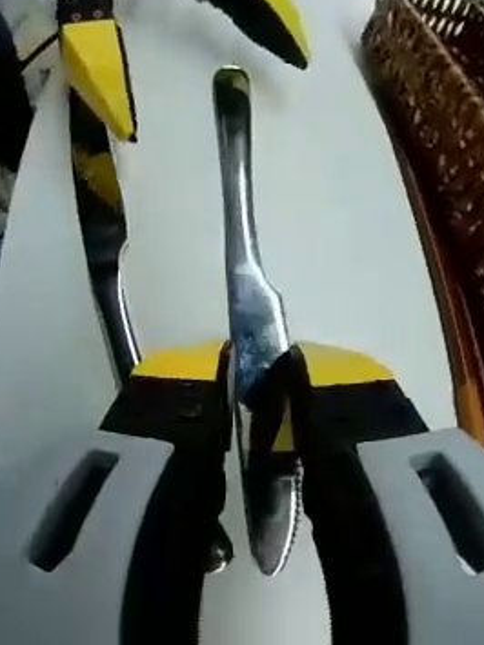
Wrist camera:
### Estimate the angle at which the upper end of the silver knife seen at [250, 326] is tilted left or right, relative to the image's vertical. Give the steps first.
Ends: upper [229, 67]; lower [276, 574]
Result: left by 5°

